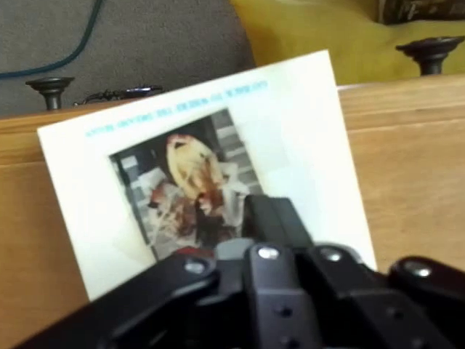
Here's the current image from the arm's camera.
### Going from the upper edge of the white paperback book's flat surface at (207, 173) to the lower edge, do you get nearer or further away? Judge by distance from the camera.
Further away.

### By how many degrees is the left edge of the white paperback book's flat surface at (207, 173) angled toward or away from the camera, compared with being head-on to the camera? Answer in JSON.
{"direction": "away", "degrees": 6}

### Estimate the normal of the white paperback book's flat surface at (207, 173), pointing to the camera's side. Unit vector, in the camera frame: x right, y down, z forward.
x=-0.05, y=0.21, z=-0.98

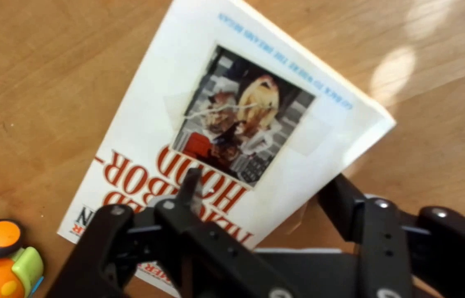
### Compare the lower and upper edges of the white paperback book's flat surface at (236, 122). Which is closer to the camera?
Upper.

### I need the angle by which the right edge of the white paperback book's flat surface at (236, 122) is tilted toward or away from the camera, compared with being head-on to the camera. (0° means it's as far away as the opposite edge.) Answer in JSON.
{"direction": "toward", "degrees": 5}

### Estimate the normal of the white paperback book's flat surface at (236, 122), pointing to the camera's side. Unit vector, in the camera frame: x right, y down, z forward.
x=-0.10, y=0.43, z=-0.89

